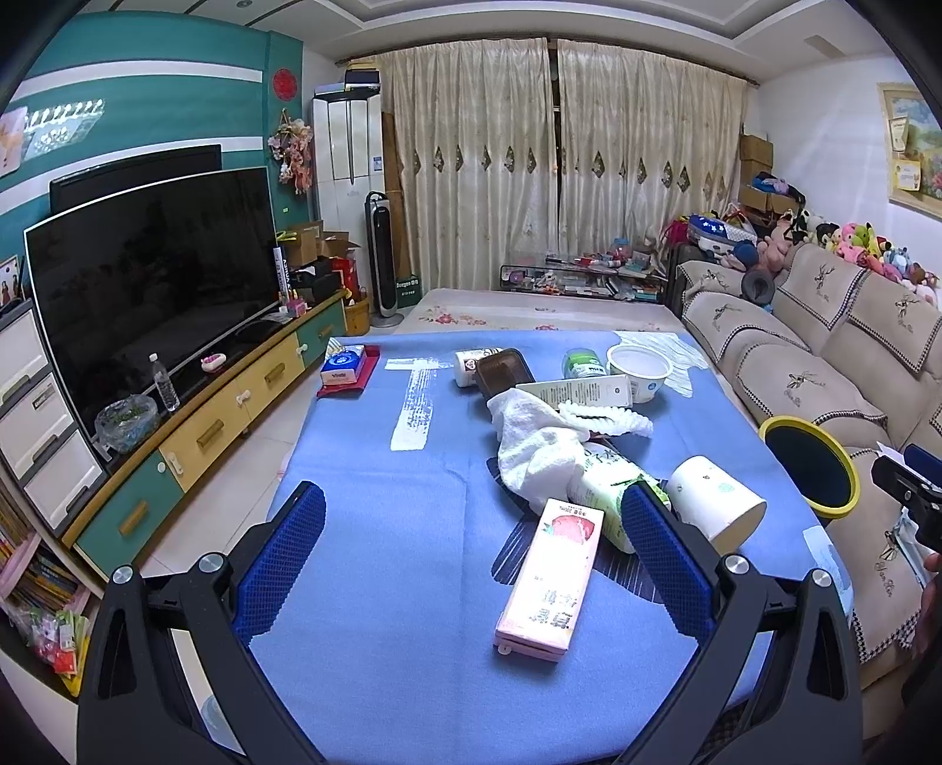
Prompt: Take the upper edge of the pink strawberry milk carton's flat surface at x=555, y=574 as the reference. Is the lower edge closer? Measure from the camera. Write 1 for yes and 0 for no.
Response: 1

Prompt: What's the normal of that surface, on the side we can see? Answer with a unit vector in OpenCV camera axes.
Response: [-0.03, -0.84, -0.54]

